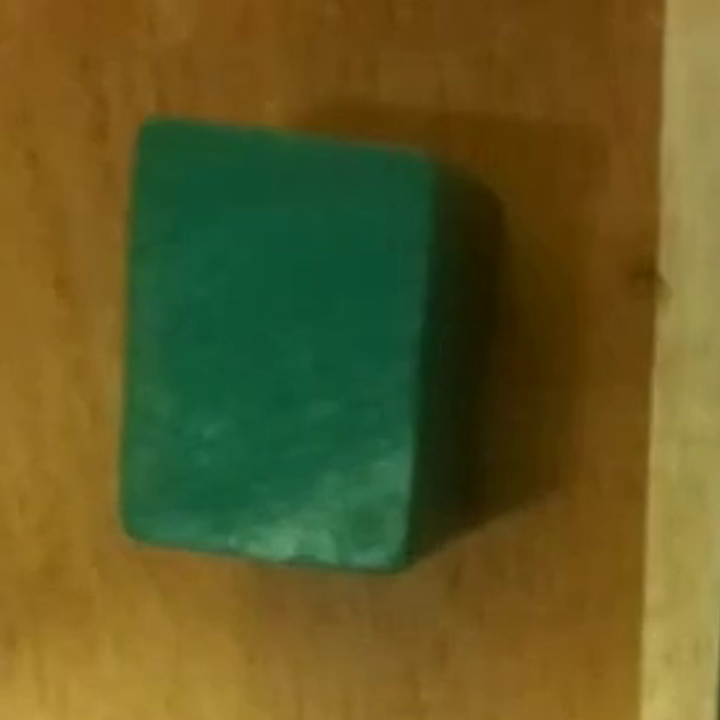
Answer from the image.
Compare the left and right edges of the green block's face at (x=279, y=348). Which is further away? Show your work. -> Normal (right, down, forward): [-0.21, 0.00, -0.98]
Result: left
